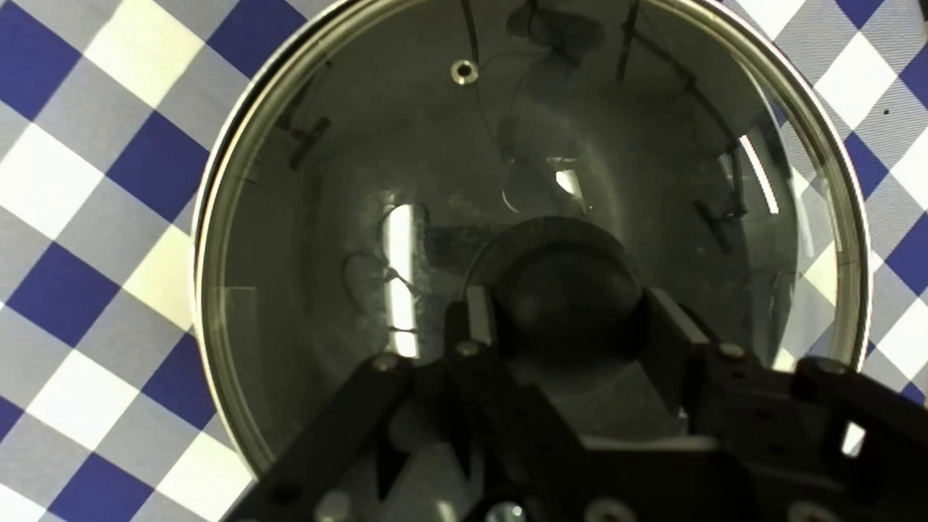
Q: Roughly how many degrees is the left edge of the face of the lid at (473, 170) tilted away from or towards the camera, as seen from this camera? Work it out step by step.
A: Normal (right, down, forward): x=0.04, y=0.12, z=-0.99
Result: towards by 4 degrees
